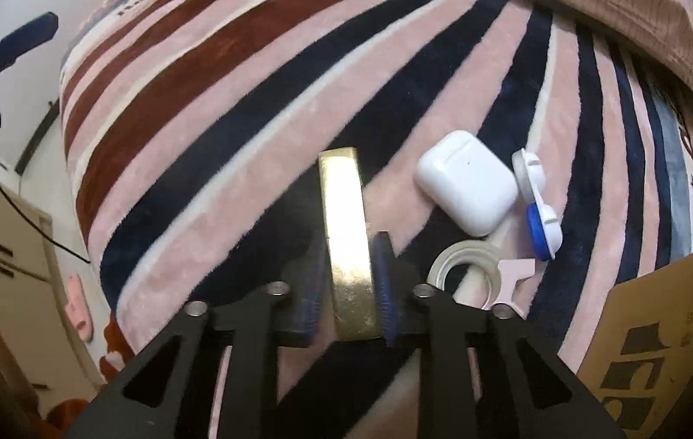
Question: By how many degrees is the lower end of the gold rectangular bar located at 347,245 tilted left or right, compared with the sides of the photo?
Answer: 8° right

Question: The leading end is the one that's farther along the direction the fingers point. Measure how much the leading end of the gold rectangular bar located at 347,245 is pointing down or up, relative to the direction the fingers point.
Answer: 50° up

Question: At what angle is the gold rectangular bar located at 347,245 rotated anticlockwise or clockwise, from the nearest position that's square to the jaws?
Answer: 10° anticlockwise

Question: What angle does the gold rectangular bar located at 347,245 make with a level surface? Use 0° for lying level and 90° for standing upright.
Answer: 3°

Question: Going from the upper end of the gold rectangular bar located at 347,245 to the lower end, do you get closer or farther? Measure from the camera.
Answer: closer

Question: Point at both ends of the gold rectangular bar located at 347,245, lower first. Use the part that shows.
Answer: 361,339 and 335,149

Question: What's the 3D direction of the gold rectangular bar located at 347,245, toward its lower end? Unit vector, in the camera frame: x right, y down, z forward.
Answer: x=0.13, y=0.96, z=-0.25

